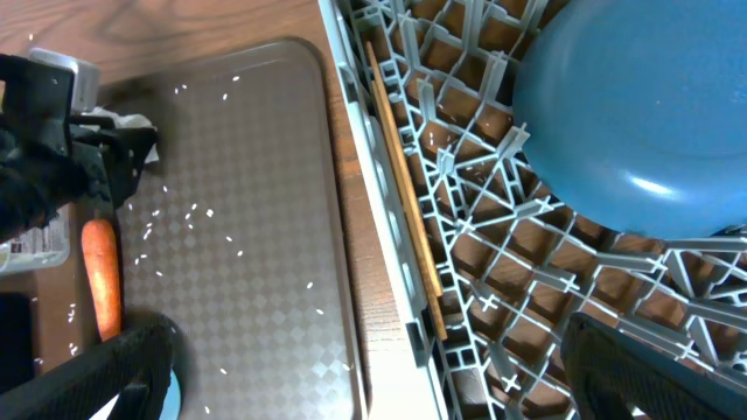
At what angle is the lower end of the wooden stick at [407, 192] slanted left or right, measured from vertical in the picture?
Right by 15 degrees

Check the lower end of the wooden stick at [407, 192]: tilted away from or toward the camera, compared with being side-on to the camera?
Toward

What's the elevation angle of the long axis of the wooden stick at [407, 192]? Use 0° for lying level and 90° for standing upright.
0 degrees

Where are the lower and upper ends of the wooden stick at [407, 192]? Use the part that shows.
[447, 339] and [366, 44]

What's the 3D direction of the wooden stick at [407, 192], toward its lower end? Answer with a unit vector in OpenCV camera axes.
[0.25, 0.96, -0.13]

